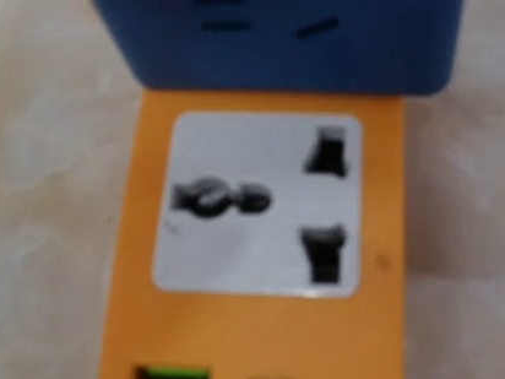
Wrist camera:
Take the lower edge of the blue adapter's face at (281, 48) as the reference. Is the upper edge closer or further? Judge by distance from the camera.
Closer

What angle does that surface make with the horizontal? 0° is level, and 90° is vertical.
85 degrees

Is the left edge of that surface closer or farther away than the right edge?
Farther away

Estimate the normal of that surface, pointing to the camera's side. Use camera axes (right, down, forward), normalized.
x=-0.13, y=0.85, z=-0.52

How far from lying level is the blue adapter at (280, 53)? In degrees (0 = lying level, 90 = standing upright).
3 degrees

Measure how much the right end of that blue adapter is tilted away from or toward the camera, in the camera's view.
12 degrees toward

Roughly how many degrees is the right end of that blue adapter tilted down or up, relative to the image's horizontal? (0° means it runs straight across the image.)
1 degree up

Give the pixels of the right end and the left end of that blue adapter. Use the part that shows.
(460, 56) and (97, 60)

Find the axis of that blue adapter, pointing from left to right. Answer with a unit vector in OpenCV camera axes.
x=0.97, y=0.01, z=-0.23

